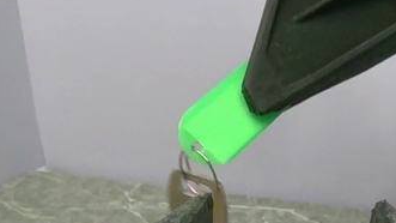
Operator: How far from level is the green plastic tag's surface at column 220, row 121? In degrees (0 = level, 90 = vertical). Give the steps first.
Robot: Normal (right, down, forward): (0.09, -0.38, -0.92)
Up: (-0.05, -0.96, -0.28)
Result: 52°
